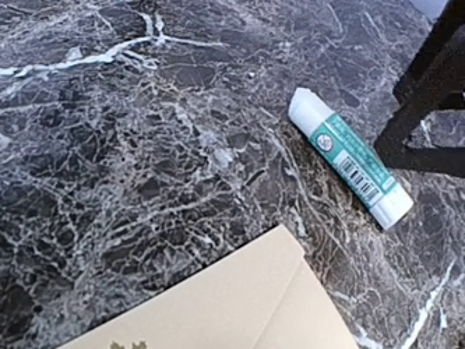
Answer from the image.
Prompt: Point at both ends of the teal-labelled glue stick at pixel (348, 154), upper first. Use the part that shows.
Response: (292, 94) and (400, 218)

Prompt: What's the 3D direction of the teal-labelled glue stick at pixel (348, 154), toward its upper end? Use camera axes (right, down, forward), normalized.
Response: x=-0.66, y=-0.73, z=0.19

